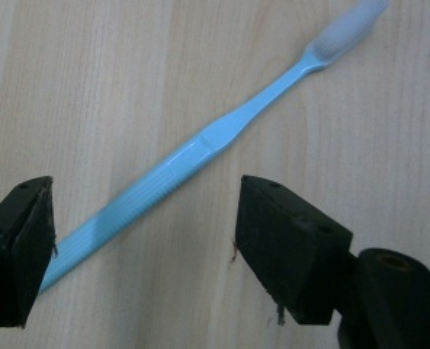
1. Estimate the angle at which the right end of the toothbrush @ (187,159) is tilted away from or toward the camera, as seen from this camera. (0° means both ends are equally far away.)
Away from the camera by 12 deg
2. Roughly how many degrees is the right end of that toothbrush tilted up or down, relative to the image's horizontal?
Up by 38 deg
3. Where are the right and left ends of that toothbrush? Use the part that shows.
(387,1) and (33,282)
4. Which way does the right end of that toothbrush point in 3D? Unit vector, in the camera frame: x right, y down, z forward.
x=0.76, y=-0.62, z=0.17
